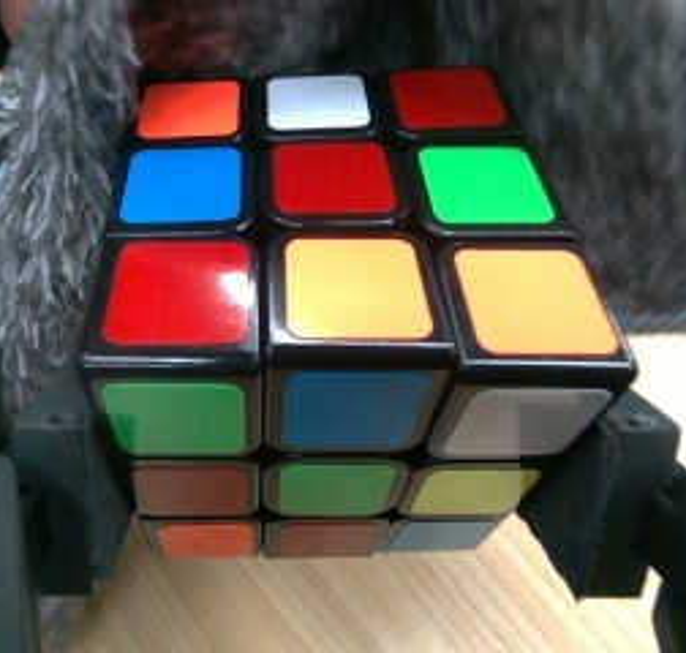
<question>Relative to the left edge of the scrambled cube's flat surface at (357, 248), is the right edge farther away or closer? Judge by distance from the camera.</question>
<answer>farther away</answer>
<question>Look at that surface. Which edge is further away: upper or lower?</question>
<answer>the upper edge</answer>
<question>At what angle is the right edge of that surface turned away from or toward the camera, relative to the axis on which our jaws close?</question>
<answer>toward the camera by 1°</answer>
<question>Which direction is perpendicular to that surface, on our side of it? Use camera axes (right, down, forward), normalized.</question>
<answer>(0.10, -0.56, -0.82)</answer>
